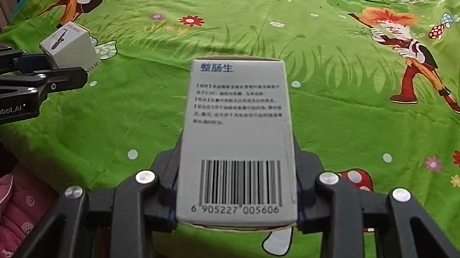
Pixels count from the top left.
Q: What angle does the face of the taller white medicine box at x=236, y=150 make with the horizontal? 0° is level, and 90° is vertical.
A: 13°.
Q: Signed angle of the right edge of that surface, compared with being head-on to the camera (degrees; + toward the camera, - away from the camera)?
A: 2
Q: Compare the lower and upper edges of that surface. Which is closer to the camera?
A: The lower edge.
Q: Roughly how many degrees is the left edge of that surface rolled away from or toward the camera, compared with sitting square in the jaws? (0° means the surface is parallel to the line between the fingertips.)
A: 1° away from the camera.
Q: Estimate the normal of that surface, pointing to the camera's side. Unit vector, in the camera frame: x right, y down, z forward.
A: (-0.05, -0.39, -0.92)
